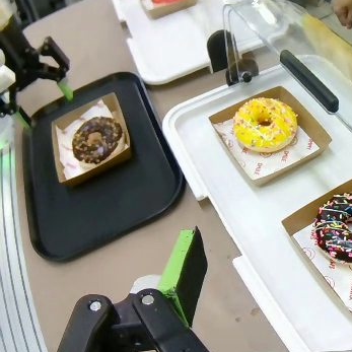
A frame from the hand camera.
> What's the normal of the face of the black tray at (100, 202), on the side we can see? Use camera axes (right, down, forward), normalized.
x=-0.28, y=-0.56, z=-0.78
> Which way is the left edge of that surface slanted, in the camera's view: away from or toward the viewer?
Away from the viewer.
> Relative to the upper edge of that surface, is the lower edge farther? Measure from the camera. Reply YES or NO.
NO
